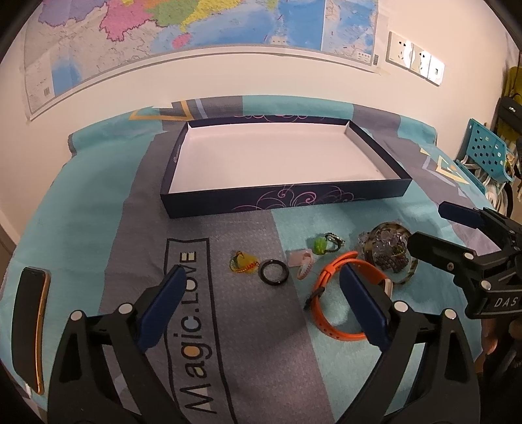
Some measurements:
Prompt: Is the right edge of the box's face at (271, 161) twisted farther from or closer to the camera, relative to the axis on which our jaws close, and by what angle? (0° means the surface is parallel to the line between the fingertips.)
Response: 2 degrees farther from the camera.

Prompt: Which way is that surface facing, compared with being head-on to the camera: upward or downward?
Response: Upward.

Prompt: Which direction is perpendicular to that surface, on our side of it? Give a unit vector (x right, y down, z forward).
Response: x=0.05, y=-0.66, z=-0.75

